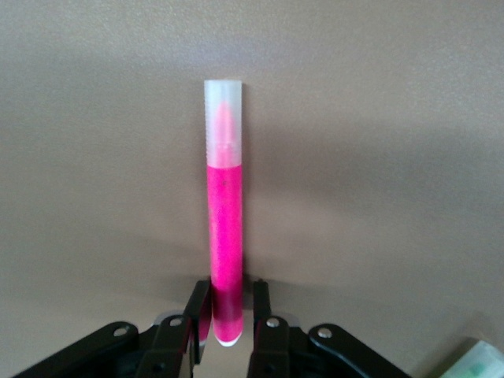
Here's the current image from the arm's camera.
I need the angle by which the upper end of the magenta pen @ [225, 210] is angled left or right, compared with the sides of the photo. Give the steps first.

Ends: upper [222, 80]; lower [229, 346]
Result: Left by 2 deg

